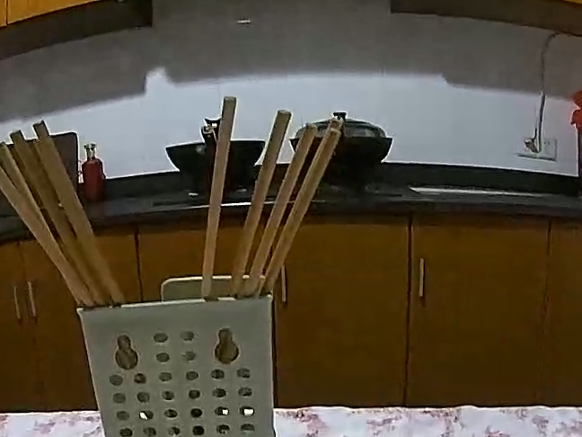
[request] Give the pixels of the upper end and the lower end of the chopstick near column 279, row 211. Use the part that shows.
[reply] column 312, row 126 and column 246, row 297
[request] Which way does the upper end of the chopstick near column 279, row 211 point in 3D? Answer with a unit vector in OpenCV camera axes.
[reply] [0.34, -0.87, -0.35]
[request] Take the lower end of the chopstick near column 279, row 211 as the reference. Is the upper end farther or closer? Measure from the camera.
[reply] closer
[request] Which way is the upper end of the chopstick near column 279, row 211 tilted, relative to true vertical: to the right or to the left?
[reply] right
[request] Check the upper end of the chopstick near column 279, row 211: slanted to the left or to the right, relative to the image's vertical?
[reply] right
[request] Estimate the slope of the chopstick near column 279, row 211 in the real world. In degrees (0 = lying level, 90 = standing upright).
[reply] 63 degrees
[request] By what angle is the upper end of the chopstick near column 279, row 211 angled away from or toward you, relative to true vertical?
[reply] 18 degrees toward
